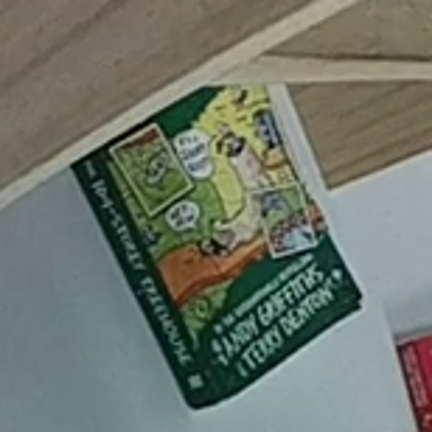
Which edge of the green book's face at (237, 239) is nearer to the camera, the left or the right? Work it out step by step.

Normal (right, down, forward): [0.68, -0.31, -0.67]
Result: the left edge

